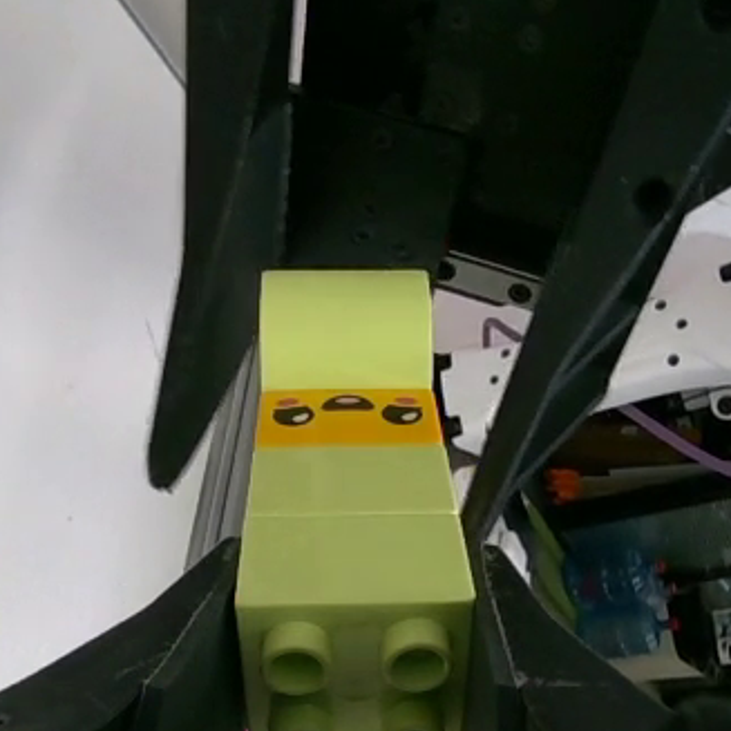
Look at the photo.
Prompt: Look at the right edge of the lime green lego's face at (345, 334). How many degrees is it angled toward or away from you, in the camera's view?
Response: 1° away

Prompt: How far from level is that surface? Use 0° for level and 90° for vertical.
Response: 60°

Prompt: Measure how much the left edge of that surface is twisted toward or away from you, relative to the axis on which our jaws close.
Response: 3° toward

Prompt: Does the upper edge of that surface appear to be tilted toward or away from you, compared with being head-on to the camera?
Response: away

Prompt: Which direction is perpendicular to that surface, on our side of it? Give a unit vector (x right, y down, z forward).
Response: [0.03, -0.43, -0.90]

